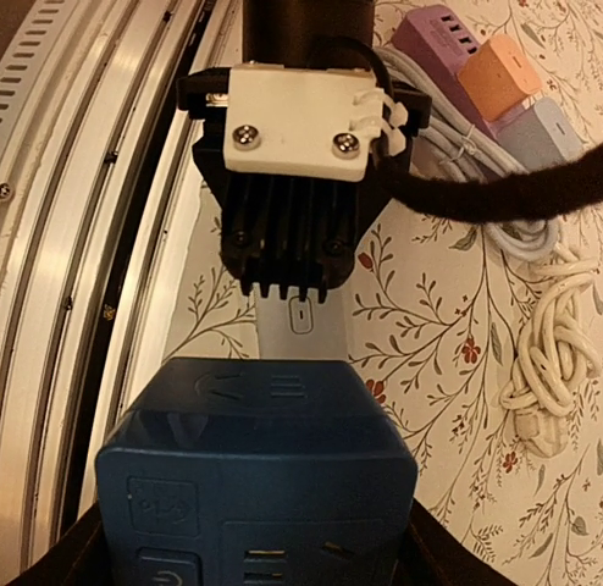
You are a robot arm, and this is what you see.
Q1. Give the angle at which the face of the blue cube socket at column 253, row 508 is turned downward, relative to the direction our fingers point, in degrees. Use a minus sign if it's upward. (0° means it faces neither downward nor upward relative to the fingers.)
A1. -21

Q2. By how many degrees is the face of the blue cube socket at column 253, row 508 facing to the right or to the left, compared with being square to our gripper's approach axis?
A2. 1° to the left

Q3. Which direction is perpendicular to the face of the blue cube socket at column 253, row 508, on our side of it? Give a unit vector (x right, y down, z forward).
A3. [0.11, 0.07, -0.99]

